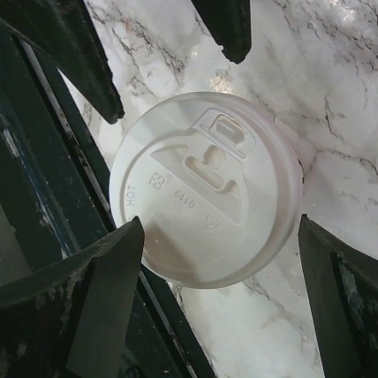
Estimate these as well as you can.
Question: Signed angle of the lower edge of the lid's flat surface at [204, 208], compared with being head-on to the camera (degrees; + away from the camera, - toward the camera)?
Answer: 6

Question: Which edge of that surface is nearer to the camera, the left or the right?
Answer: the right edge

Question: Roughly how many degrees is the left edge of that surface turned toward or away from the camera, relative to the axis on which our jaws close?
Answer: away from the camera by 16 degrees

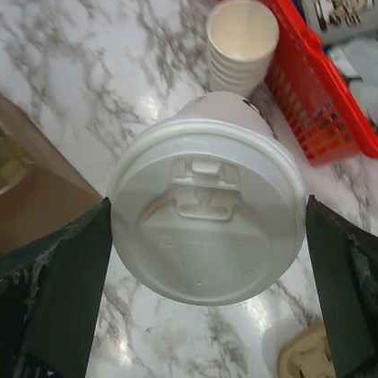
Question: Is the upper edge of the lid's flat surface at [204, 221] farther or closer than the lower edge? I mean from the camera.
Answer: closer

